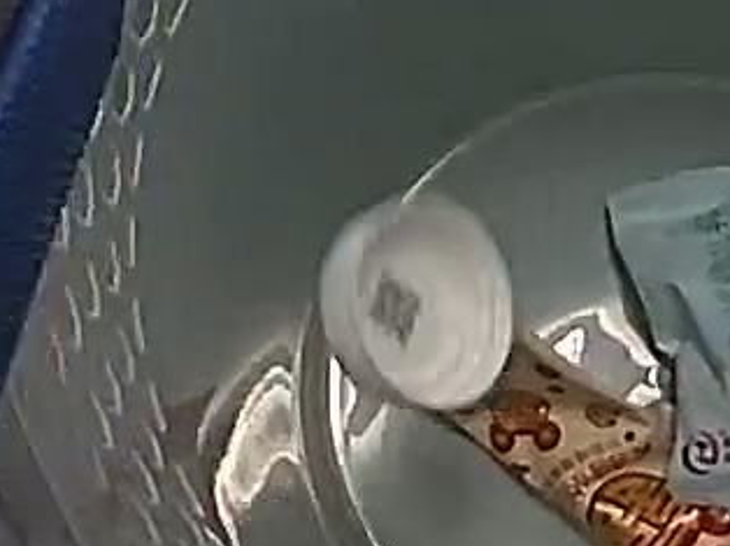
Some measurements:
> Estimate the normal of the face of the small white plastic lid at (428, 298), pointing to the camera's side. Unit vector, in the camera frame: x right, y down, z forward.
x=0.08, y=0.00, z=-1.00
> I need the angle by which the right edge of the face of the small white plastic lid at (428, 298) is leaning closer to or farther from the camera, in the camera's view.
farther by 7°
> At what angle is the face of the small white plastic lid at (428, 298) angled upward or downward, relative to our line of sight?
down by 1°
